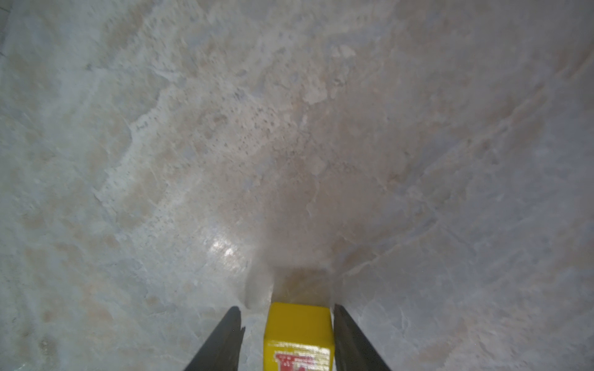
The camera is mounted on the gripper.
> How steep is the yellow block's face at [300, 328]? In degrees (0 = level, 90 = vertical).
72°
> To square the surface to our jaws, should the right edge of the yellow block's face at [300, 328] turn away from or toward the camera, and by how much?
turn it 2° toward the camera
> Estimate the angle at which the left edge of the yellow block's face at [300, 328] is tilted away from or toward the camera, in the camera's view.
4° toward
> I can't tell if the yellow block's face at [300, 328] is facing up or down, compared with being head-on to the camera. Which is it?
up
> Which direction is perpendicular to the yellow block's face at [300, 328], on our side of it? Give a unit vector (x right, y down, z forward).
x=0.05, y=-0.87, z=-0.50
